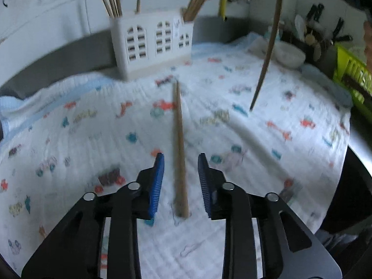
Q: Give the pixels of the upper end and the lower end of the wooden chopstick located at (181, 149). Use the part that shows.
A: (177, 80) and (185, 218)
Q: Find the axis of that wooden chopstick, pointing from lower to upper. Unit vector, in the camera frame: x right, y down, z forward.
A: [-0.07, -0.81, 0.59]
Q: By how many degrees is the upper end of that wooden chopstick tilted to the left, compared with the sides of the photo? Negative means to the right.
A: 3
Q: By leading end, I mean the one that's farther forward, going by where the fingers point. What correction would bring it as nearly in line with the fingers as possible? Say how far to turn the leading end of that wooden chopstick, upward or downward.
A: turn it 31° downward
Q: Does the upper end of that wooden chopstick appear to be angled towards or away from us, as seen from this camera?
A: away from us
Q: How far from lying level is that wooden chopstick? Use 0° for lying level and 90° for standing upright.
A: 1°
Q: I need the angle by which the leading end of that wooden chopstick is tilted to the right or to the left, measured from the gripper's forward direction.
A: 3° to the left
